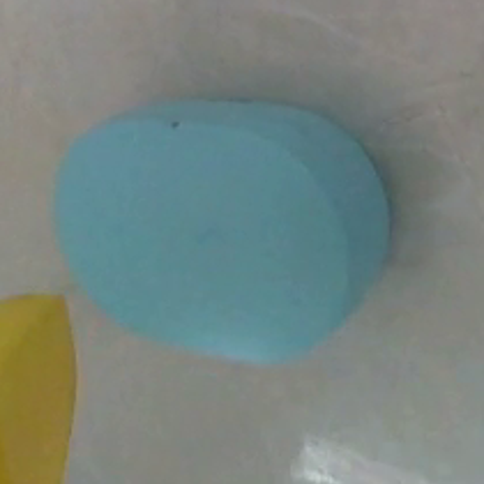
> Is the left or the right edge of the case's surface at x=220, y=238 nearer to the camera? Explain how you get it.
Normal (right, down, forward): x=-0.52, y=0.34, z=-0.78
Result: The right edge
